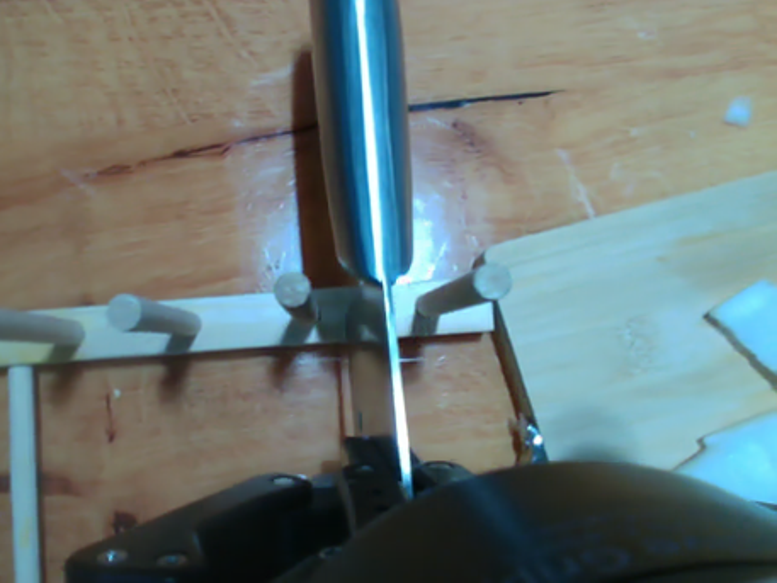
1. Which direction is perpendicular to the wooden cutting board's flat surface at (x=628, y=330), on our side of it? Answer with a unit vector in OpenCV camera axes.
(0.08, -0.10, -0.99)
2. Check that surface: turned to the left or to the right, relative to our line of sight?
right
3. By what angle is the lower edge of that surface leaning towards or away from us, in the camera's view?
towards by 3 deg
